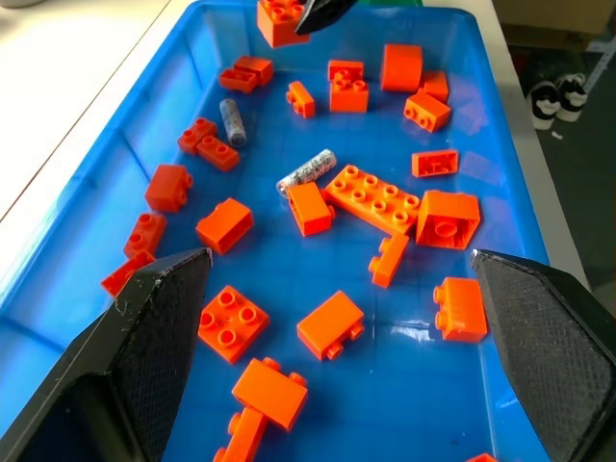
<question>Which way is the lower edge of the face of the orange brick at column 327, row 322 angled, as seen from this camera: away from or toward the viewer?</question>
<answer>Toward the viewer</answer>
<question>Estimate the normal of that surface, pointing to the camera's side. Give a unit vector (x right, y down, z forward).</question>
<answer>(-0.02, -0.57, -0.82)</answer>
